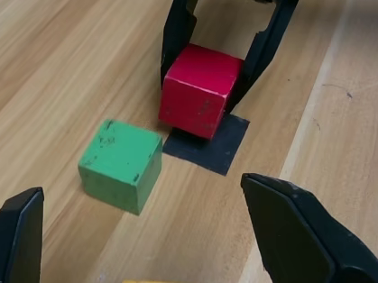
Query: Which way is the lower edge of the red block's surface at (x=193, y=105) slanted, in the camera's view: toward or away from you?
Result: away
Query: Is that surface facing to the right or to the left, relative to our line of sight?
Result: left
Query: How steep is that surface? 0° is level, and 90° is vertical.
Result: 86 degrees
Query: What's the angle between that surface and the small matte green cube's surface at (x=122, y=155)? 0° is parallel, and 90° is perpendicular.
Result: 84 degrees
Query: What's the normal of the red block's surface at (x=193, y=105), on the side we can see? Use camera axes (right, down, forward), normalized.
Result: [-0.36, 0.67, -0.65]
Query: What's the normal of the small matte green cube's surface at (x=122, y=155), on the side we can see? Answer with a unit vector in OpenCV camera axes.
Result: [0.10, -0.58, -0.81]
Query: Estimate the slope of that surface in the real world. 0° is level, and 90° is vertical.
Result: 2 degrees
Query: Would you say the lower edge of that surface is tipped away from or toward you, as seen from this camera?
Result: toward
